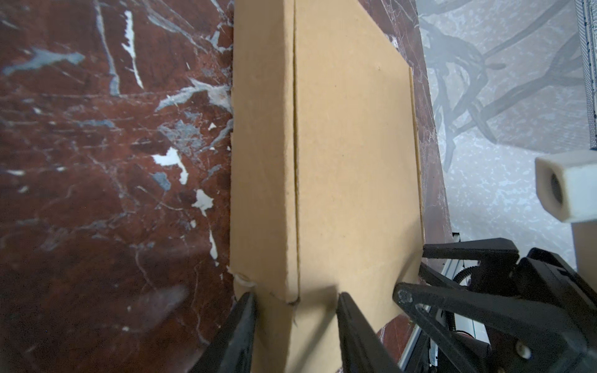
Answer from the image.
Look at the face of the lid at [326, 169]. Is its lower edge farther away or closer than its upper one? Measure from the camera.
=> closer
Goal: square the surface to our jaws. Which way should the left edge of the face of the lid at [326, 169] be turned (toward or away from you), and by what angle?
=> turn it away from me by 43°
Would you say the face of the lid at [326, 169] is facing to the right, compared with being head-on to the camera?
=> yes
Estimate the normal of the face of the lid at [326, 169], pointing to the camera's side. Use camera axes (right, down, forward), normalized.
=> x=0.69, y=-0.09, z=-0.72
